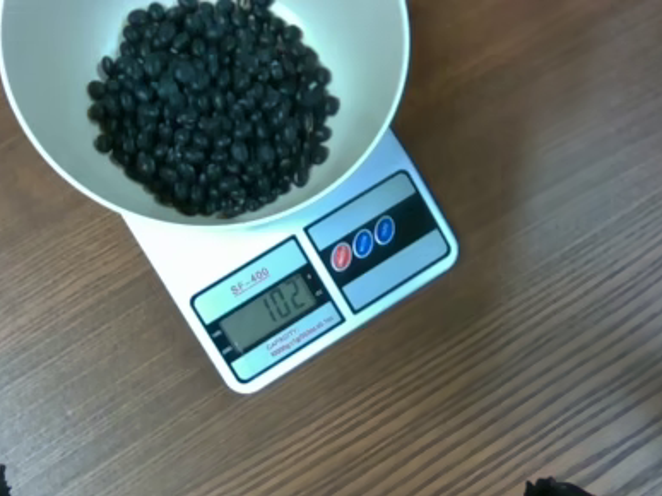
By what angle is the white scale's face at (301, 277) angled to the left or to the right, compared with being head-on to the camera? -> To the right by 9°.
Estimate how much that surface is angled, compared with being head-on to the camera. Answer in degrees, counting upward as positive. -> 2
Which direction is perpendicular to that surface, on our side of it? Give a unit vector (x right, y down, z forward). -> (0.21, -0.09, -0.98)
